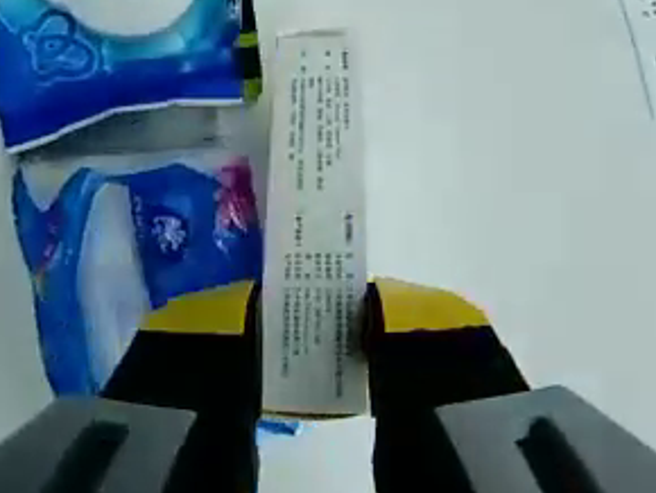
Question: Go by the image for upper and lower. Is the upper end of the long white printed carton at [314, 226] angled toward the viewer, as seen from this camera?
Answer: no

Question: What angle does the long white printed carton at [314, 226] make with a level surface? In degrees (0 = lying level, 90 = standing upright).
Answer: 17°

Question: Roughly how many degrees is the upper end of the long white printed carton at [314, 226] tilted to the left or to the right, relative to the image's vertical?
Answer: 1° right

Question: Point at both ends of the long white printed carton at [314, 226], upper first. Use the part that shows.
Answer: [317, 30] and [310, 419]

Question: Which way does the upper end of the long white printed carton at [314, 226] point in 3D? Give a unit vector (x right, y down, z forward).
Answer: x=0.00, y=-0.98, z=0.20

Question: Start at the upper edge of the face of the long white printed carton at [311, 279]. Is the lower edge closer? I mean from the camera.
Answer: yes

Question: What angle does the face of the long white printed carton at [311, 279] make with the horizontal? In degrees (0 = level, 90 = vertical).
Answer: 21°

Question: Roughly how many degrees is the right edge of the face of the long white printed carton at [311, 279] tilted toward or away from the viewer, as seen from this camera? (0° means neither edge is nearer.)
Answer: 2° toward

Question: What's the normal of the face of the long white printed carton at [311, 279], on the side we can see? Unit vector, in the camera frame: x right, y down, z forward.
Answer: x=0.00, y=-0.21, z=-0.98

